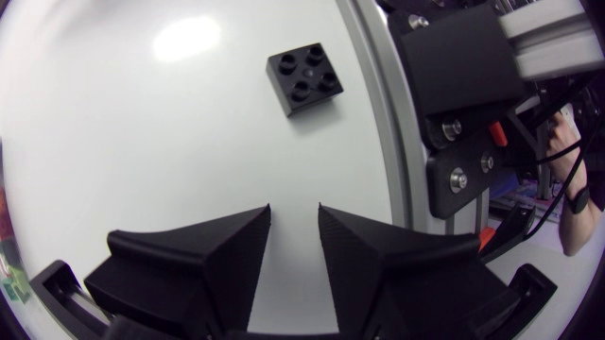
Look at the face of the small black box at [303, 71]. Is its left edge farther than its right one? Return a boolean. False
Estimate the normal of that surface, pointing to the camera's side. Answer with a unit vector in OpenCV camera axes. [0.19, 0.06, -0.98]
